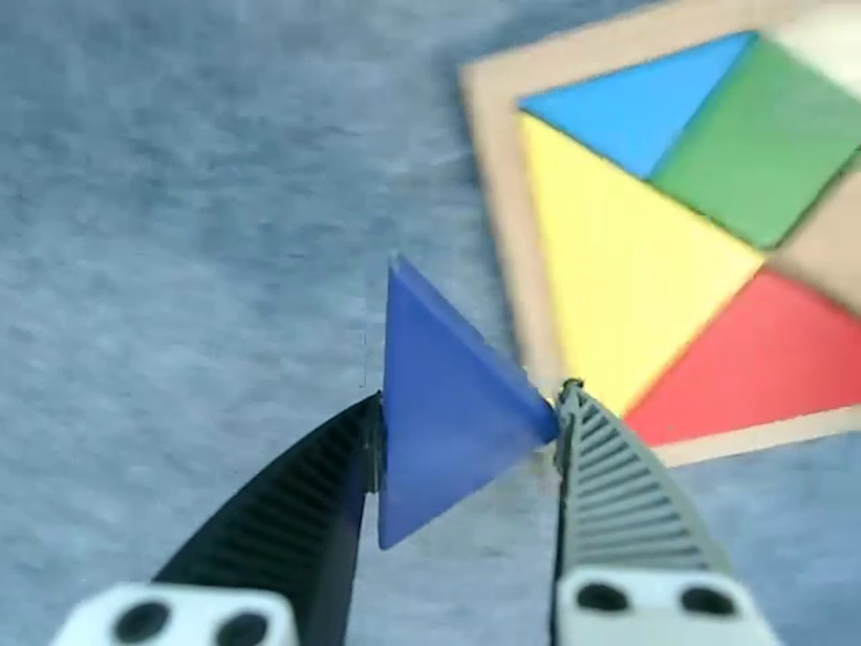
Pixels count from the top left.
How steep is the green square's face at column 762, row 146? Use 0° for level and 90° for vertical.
2 degrees

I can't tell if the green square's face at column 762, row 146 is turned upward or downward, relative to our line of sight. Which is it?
Downward

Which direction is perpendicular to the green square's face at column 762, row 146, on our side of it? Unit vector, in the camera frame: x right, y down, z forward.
(-0.03, 0.43, -0.90)

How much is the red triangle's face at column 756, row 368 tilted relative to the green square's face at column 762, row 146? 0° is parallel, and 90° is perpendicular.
2 degrees

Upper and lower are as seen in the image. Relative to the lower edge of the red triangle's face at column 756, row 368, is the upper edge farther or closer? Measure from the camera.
Closer

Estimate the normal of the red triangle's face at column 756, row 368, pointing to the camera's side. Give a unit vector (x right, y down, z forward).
(-0.02, 0.47, -0.88)

